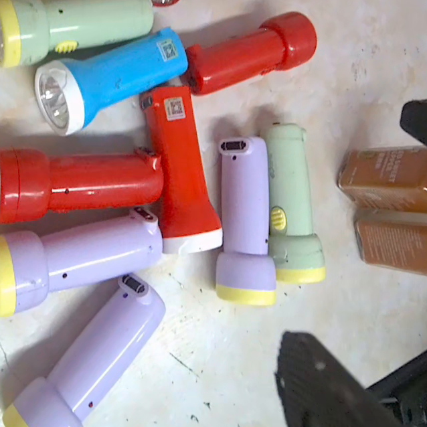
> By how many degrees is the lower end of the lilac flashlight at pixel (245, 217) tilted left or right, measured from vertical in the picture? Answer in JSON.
{"direction": "none", "degrees": 0}
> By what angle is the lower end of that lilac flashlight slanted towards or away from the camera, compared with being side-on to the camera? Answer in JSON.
{"direction": "towards", "degrees": 4}
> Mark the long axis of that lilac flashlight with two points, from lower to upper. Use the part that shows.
(245, 304) and (245, 136)
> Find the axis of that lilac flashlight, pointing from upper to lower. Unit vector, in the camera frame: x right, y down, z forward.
(-0.04, 1.00, -0.08)
